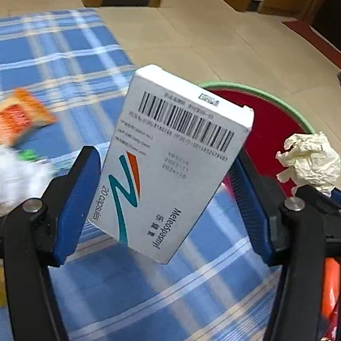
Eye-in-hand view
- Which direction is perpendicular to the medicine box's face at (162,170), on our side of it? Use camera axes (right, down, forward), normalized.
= [-0.30, 0.46, -0.83]
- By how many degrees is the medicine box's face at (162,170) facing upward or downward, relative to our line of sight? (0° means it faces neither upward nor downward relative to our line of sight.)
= Downward by 29 deg
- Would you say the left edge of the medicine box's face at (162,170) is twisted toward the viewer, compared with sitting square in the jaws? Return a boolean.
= False
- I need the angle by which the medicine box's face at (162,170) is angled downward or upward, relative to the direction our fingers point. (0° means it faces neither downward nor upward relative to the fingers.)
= Upward by 5 deg
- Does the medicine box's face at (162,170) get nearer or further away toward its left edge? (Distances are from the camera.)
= Further away
